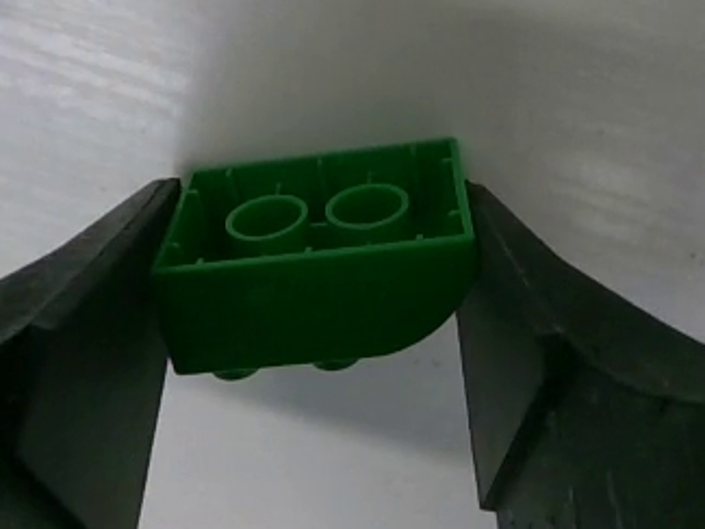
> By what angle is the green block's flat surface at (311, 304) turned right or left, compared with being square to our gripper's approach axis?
Right by 2 degrees
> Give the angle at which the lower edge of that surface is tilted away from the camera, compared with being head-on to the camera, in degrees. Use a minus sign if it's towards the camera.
40
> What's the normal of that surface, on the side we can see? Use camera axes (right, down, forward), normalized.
(0.03, 0.60, -0.80)
